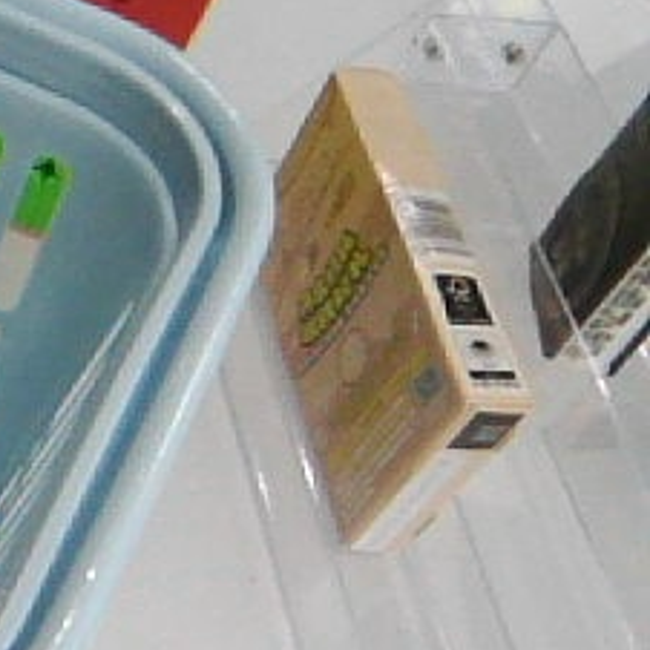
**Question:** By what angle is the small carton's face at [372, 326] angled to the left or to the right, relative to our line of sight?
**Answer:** Left by 59°.

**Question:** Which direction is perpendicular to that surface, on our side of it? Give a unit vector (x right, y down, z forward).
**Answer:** [-0.87, -0.06, -0.49]

